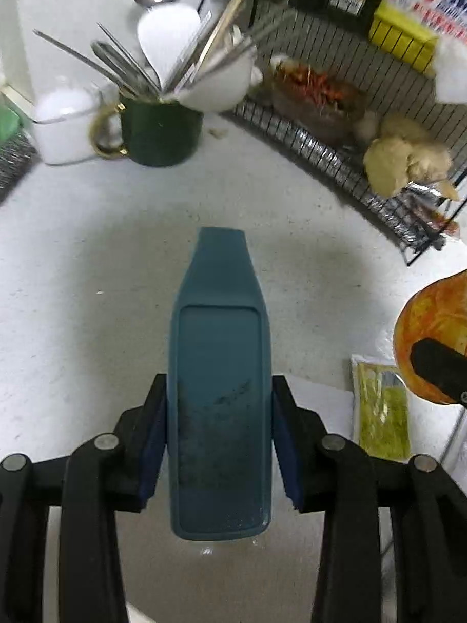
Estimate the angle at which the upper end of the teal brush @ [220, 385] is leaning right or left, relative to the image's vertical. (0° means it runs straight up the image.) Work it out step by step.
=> Ends: upper [216, 227]; lower [224, 541]
Result: Left by 1°
